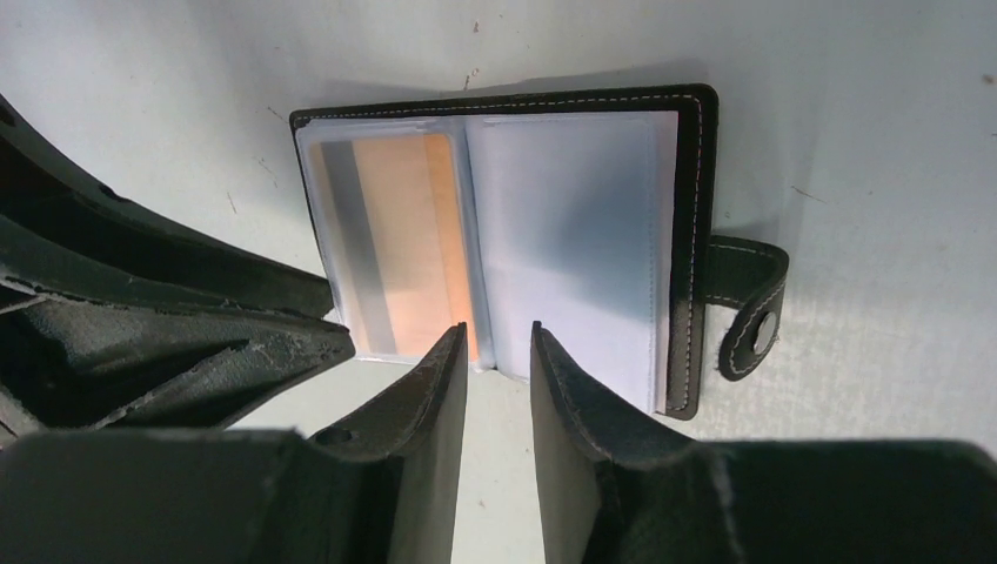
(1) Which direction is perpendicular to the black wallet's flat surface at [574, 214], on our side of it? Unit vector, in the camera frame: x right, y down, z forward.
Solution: x=-0.43, y=0.42, z=-0.80
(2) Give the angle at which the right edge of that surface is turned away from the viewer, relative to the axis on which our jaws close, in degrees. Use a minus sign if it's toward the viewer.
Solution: -26
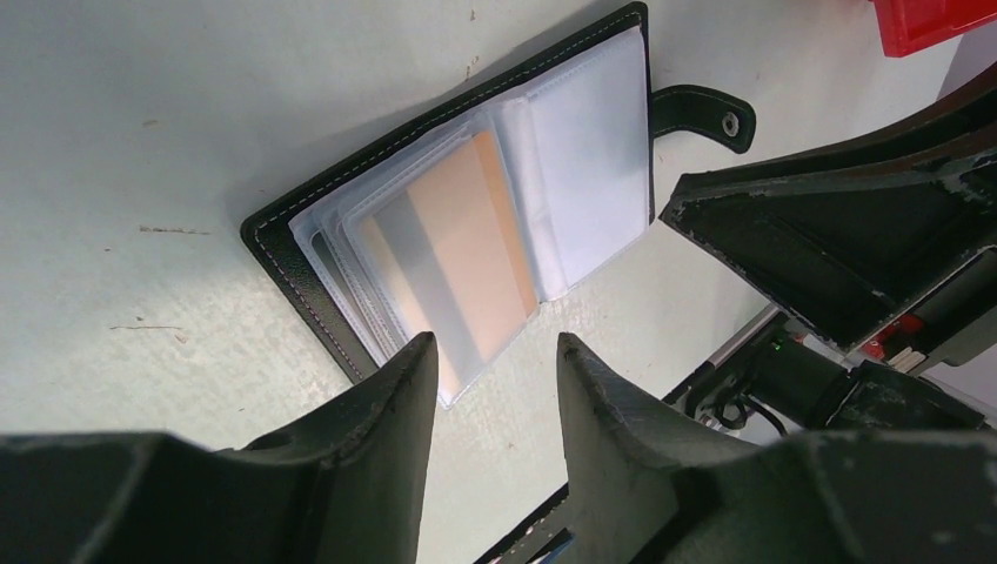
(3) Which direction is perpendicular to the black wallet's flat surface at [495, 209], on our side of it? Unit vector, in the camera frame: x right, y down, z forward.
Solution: x=0.61, y=0.42, z=-0.67
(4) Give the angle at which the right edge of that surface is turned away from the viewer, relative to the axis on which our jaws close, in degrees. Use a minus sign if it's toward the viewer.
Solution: 38
